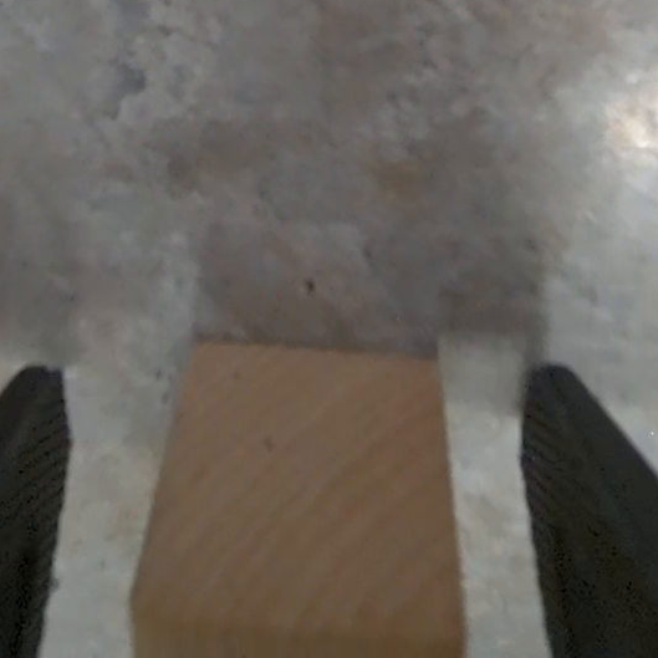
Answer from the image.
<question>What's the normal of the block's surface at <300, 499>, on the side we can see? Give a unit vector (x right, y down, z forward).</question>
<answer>[0.03, -0.73, -0.69]</answer>
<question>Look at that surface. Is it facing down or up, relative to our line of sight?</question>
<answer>up</answer>
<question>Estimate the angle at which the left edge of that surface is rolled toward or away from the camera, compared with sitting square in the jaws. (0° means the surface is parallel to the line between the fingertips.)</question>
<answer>1 degree toward the camera</answer>
